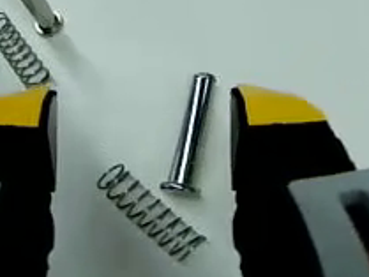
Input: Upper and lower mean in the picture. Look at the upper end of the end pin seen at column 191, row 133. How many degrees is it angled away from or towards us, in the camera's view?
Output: 15 deg away from us
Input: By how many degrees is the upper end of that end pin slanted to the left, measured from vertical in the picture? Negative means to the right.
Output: -14
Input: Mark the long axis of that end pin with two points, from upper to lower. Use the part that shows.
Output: column 204, row 73 and column 175, row 192
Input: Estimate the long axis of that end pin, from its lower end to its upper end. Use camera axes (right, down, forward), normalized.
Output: [0.21, -0.95, 0.24]
